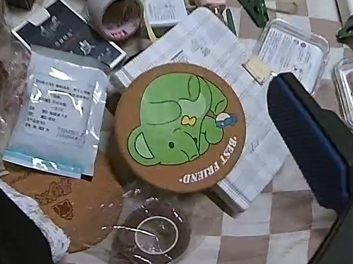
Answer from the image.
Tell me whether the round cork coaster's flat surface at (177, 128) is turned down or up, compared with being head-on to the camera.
Up.
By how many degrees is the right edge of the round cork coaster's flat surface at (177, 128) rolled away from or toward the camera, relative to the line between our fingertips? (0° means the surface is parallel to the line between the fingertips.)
Away by 7 deg.
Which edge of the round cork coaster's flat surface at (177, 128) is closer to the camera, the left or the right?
Left.
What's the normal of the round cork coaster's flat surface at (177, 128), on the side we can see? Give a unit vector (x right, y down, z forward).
x=0.28, y=-0.15, z=-0.95
